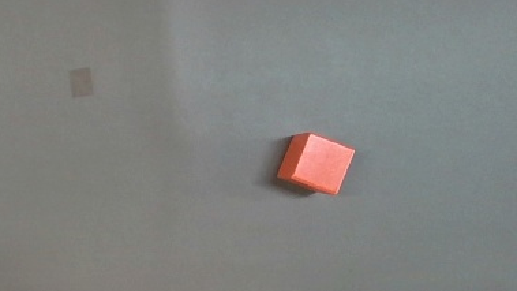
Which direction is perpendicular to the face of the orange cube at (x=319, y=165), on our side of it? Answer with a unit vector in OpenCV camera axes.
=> (0.33, -0.09, -0.94)
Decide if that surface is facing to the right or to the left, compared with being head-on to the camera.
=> to the right
